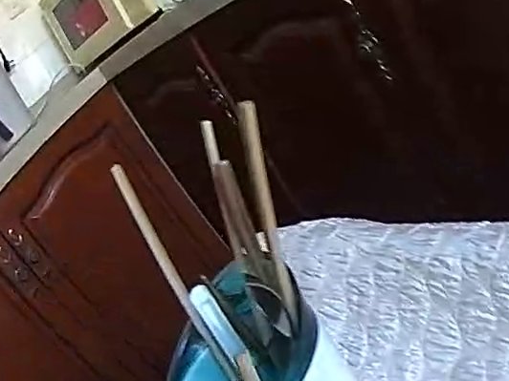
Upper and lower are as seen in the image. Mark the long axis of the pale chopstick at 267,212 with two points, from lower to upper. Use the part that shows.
296,323 and 245,100

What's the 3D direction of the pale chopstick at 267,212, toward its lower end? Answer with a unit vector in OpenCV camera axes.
[0.23, 0.96, 0.17]

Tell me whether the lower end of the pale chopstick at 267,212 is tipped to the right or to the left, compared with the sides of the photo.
To the right.

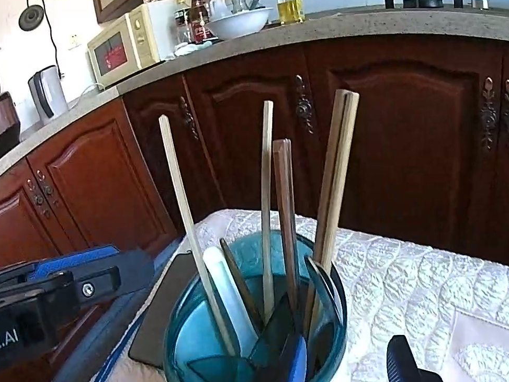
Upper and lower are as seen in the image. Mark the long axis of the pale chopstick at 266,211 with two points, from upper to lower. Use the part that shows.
268,100 and 269,323

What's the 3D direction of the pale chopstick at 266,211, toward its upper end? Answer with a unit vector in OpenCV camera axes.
[-0.01, -1.00, -0.07]

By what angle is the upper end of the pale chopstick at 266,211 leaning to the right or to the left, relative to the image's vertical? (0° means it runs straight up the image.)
0 deg.

